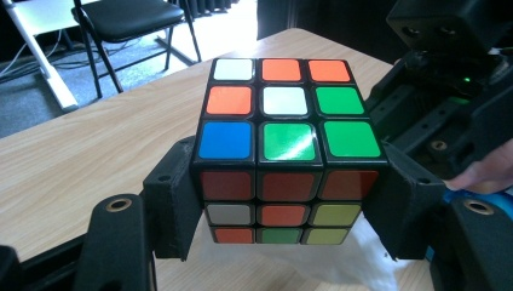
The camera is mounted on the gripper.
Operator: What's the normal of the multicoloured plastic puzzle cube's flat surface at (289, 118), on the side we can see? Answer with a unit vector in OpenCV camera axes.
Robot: (0.05, -0.60, -0.80)
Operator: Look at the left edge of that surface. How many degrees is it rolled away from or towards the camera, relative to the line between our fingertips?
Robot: 3 degrees towards
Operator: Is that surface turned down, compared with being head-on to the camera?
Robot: no
